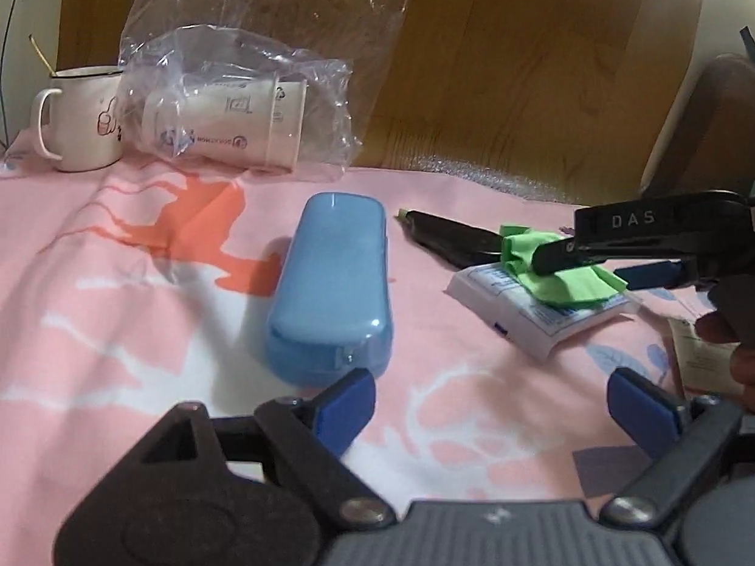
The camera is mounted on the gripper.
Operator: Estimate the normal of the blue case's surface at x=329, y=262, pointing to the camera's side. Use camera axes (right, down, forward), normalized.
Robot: (0.13, -0.82, -0.55)
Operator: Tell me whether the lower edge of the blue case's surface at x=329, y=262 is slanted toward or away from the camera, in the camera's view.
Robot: Toward the camera.
